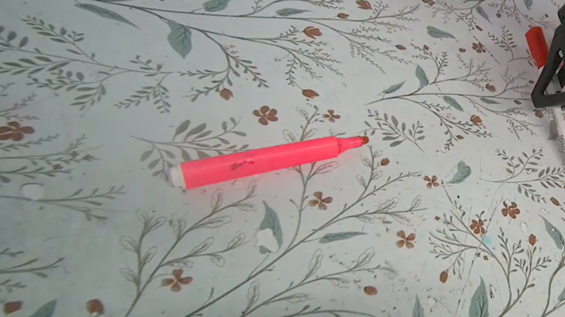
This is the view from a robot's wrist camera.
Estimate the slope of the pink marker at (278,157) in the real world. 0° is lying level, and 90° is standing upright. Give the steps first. Ends: right (368,139); left (170,179)
Axis, left to right (right, down, forward): [0.96, -0.21, 0.20]
Up: [0.02, -0.62, -0.78]
Result: 1 degree.
